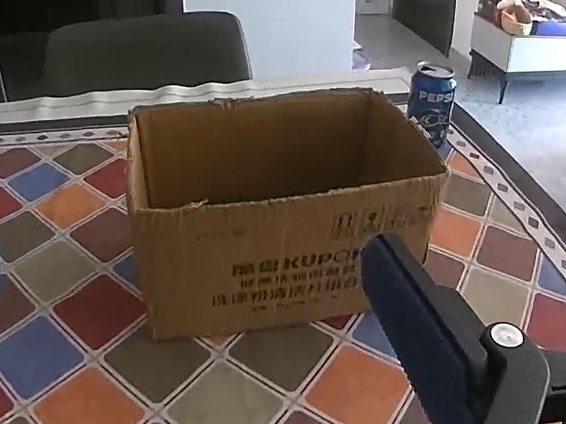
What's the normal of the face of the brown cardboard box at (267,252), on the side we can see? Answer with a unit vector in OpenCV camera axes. x=0.22, y=0.65, z=-0.72
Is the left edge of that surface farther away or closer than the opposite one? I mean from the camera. closer
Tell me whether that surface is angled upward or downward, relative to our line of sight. down
